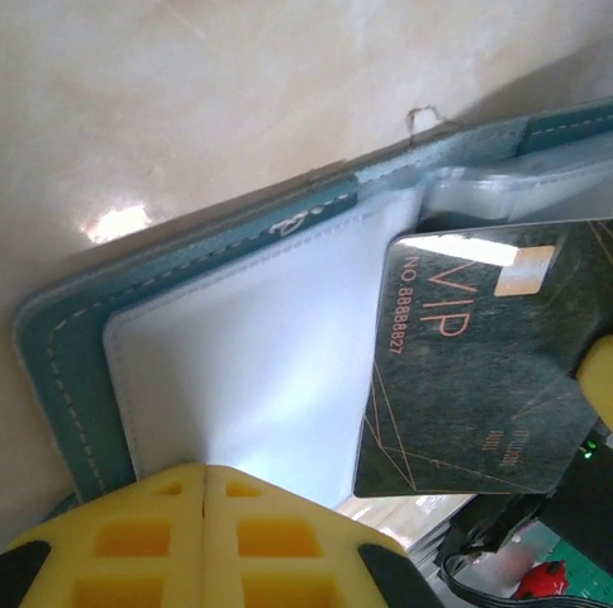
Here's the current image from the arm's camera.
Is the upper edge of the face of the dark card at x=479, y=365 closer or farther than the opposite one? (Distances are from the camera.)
closer
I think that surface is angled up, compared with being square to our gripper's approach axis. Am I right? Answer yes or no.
no
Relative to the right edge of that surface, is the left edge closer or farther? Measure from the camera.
closer
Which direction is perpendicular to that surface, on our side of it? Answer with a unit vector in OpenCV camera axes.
x=0.18, y=0.59, z=-0.79
